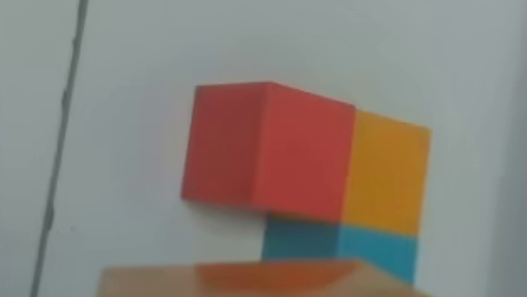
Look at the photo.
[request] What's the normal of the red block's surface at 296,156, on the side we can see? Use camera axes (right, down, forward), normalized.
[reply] (0.61, 0.04, -0.79)
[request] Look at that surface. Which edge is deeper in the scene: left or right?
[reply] the right edge
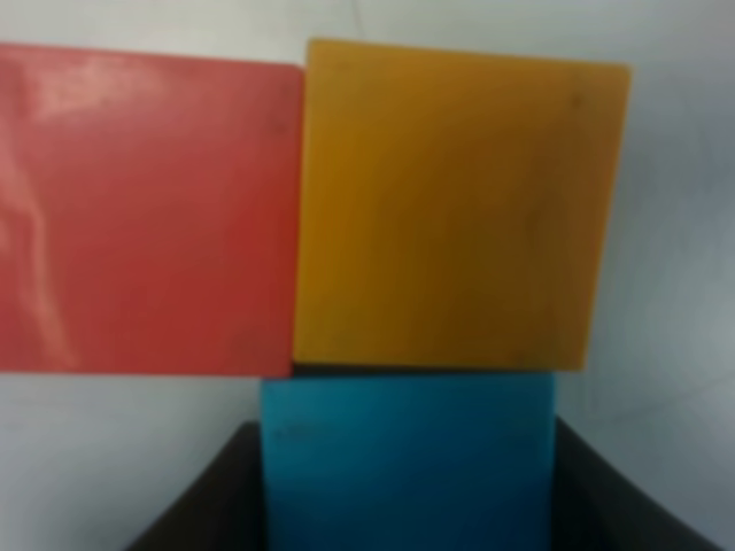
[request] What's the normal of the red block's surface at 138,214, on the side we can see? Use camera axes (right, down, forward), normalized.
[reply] (0.04, 0.19, -0.98)
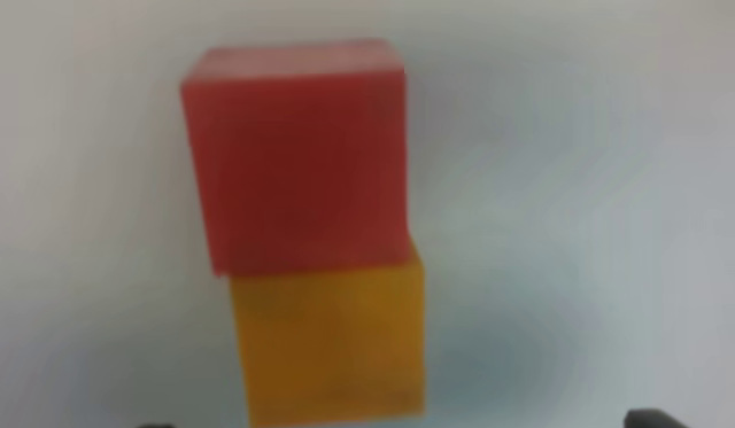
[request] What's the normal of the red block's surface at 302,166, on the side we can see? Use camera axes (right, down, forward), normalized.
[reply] (0.09, 0.38, -0.92)
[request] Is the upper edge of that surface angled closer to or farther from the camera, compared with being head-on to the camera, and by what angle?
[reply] closer to the camera by 18 degrees
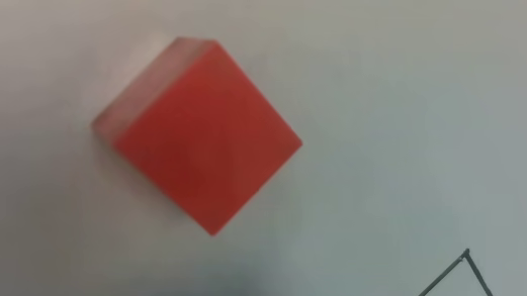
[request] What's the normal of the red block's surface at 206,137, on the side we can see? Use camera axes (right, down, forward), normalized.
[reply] (0.35, 0.20, -0.92)
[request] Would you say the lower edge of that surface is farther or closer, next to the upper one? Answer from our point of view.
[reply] farther
